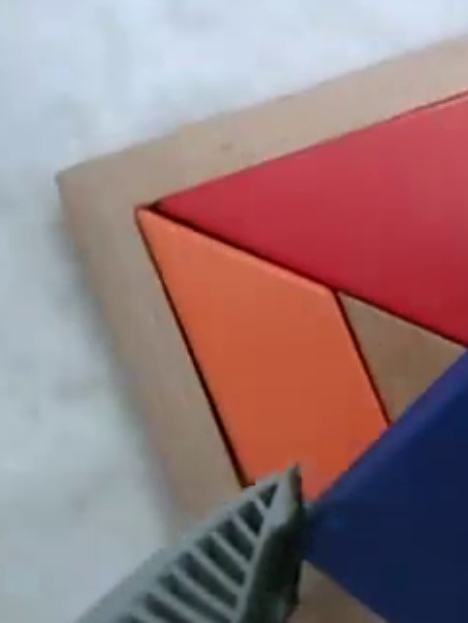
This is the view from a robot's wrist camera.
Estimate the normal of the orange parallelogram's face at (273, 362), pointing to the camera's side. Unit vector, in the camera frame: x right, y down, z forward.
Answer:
(-0.03, -0.08, -1.00)
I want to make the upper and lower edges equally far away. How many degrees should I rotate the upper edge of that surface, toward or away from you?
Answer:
Turn it toward me by 1°
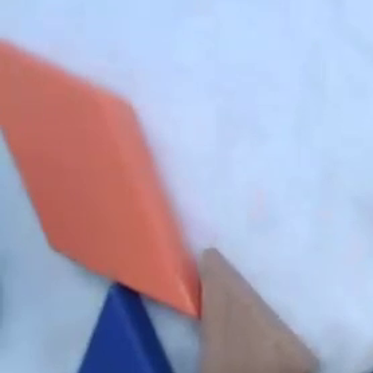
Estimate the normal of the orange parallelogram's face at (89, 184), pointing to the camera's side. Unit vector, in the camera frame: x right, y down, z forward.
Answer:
(-0.41, 0.03, -0.91)
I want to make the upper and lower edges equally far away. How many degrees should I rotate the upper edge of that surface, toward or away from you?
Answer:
Turn it away from me by 2°
